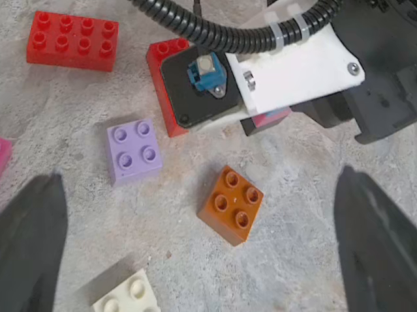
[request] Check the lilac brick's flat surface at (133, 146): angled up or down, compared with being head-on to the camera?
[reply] Up.
